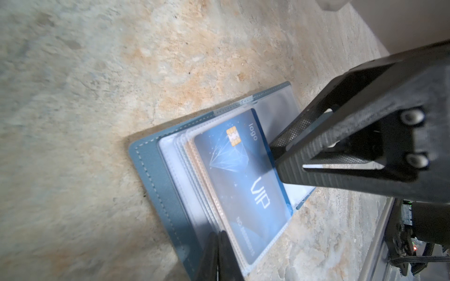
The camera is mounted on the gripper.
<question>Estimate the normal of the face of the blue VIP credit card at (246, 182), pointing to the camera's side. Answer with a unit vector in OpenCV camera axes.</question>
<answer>(0.54, -0.17, -0.82)</answer>
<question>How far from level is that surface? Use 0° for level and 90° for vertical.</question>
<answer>2 deg</answer>
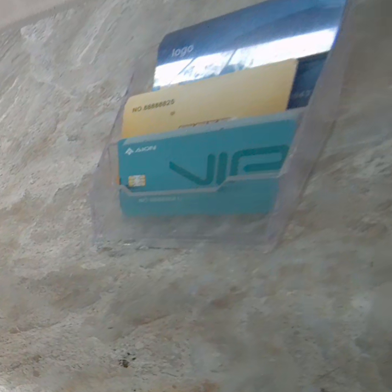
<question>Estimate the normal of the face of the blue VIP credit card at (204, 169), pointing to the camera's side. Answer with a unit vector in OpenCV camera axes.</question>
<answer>(-0.28, 0.46, -0.84)</answer>
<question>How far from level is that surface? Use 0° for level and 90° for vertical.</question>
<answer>68 deg</answer>
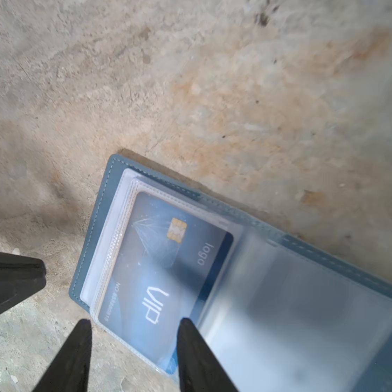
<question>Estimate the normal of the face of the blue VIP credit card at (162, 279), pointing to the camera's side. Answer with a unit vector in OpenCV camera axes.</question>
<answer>(-0.16, 0.09, -0.98)</answer>
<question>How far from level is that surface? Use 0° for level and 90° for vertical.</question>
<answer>1 deg</answer>
